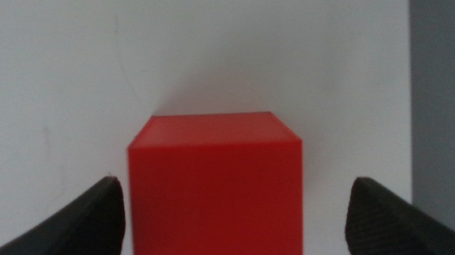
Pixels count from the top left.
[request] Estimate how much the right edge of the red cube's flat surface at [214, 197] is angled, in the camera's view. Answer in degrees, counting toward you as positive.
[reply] -3
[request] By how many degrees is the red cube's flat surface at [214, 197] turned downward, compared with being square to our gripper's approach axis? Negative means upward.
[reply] -12
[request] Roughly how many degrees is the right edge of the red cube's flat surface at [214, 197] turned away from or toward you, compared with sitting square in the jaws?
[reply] away by 3 degrees
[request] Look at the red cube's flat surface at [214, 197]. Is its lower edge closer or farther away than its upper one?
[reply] farther away
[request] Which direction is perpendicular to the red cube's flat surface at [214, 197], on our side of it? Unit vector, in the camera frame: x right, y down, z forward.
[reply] x=0.08, y=0.20, z=-0.98
